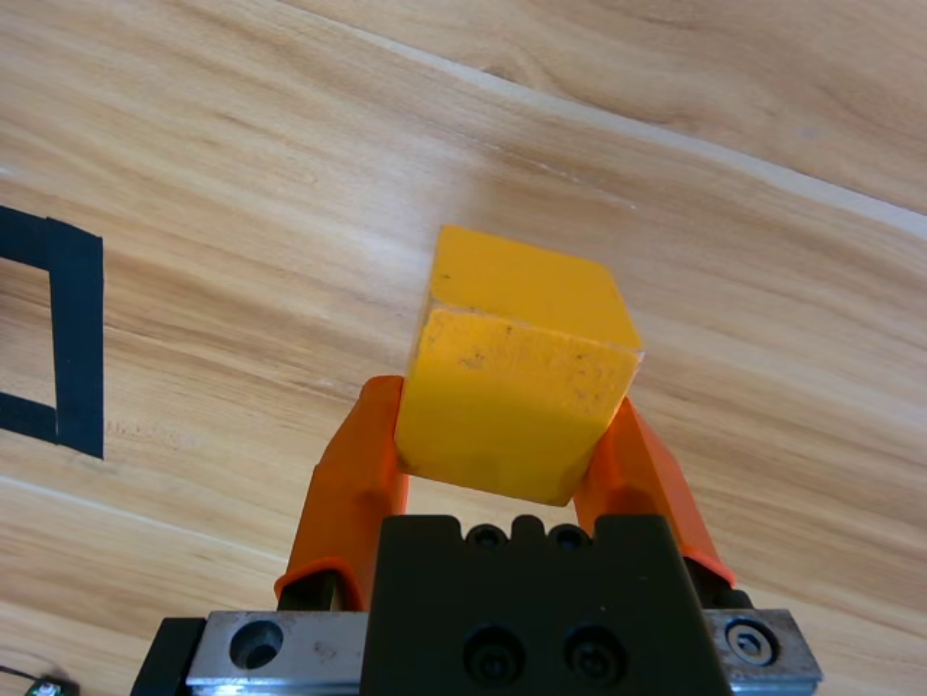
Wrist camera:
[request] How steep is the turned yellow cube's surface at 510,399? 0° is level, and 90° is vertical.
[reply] 6°.
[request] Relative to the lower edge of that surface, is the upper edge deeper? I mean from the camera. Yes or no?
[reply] No.
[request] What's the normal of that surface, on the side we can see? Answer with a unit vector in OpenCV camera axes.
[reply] x=-0.03, y=0.53, z=-0.85
